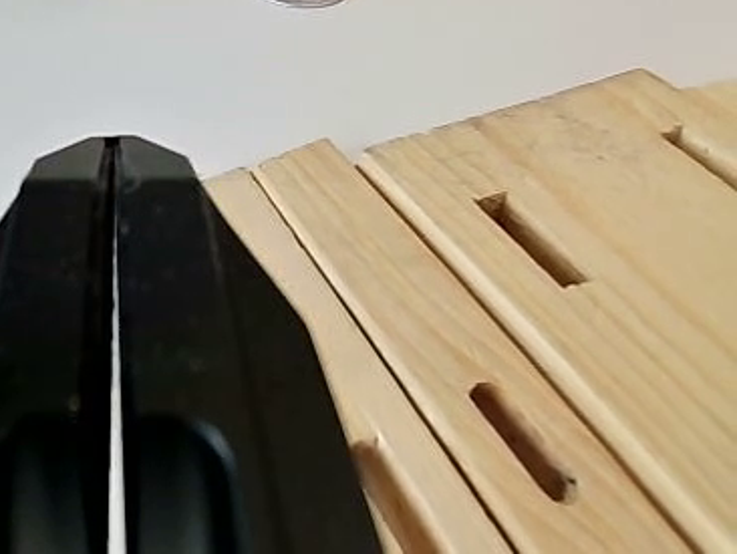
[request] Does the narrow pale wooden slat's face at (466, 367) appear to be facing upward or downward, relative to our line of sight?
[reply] up
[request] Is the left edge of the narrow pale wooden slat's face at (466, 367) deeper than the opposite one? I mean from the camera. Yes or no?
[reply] no
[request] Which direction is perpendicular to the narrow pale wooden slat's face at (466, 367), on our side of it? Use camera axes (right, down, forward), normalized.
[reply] x=0.29, y=-0.60, z=-0.75
